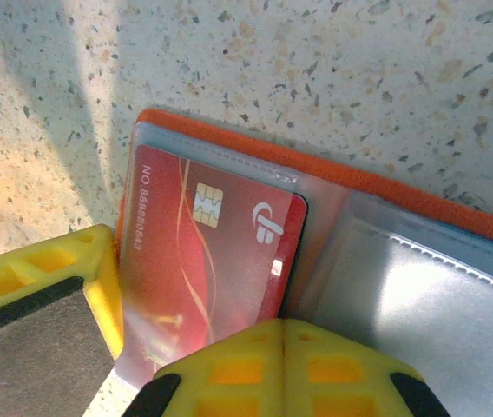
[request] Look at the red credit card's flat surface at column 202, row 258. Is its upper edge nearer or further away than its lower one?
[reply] Nearer
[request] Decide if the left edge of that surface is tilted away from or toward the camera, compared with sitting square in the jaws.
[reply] Away
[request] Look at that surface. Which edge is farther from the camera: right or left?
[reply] Left
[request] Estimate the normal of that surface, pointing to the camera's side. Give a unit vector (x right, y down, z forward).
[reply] (-0.46, 0.16, -0.87)
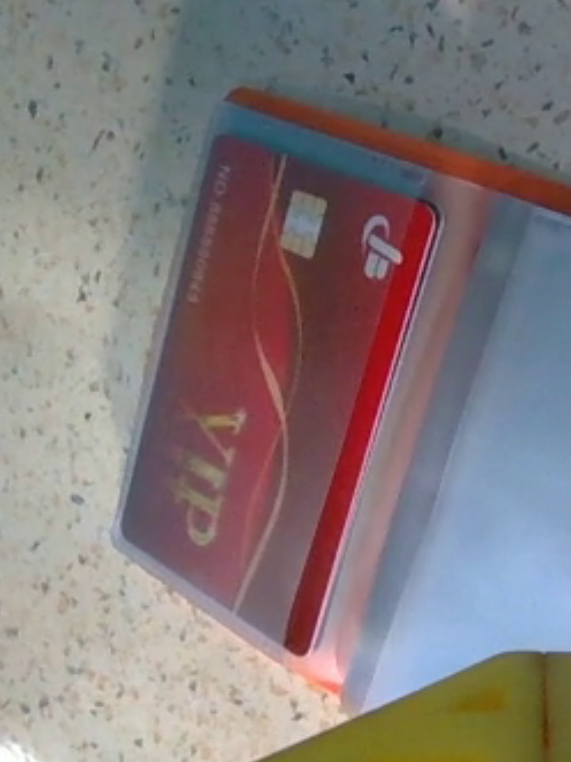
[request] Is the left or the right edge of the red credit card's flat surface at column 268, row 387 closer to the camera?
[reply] Right
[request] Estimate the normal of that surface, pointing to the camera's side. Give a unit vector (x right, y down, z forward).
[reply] (-0.68, 0.04, -0.73)
